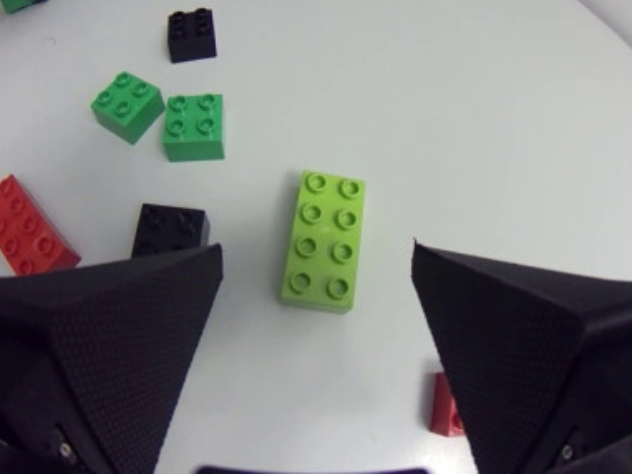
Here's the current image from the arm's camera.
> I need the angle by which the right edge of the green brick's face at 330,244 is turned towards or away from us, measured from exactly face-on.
away from us by 7 degrees
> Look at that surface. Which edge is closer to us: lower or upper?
the lower edge
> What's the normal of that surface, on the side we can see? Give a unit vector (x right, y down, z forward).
x=0.07, y=-0.34, z=-0.94
